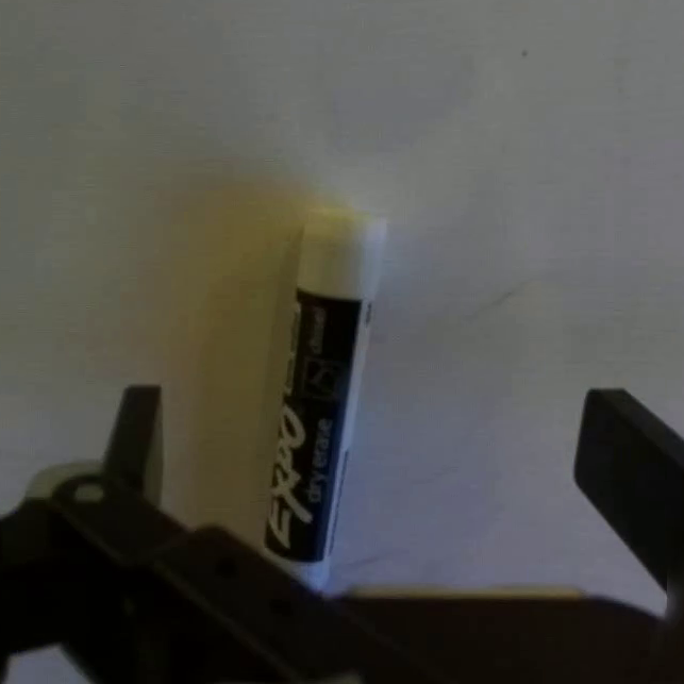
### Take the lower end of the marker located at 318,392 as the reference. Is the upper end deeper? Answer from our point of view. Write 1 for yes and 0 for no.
0

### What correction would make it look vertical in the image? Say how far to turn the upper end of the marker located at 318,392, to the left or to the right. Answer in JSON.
{"turn": "left", "degrees": 10}

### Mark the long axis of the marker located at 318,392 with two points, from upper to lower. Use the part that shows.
349,210 and 286,582

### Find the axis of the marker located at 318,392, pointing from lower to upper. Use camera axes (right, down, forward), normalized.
x=0.17, y=-0.97, z=-0.15

